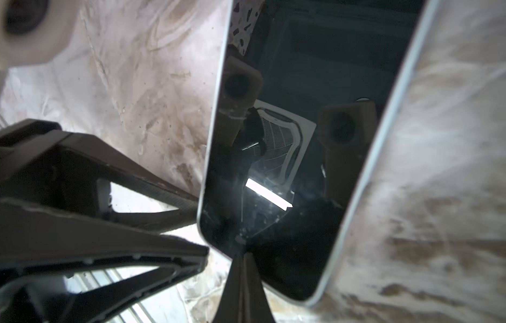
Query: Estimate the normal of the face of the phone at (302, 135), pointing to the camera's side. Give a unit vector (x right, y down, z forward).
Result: (-0.40, 0.11, -0.91)
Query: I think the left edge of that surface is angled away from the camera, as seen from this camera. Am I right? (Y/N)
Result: Y
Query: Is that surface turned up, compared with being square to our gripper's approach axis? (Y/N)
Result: Y
